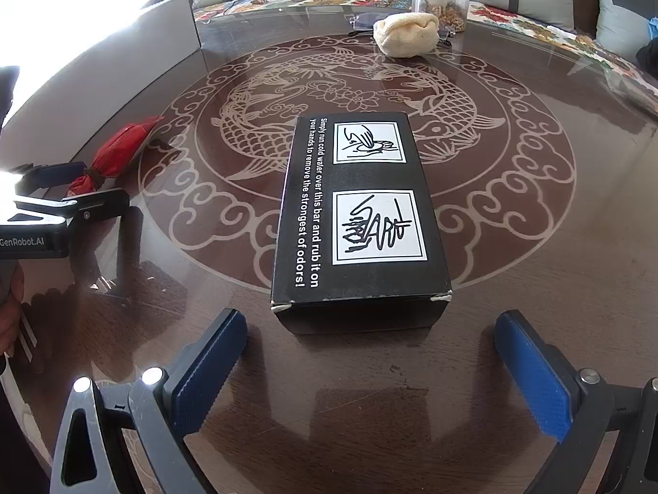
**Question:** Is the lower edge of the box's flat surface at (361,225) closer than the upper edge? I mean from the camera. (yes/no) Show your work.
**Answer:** Normal (right, down, forward): (-0.11, -0.53, -0.84)
Result: Yes.

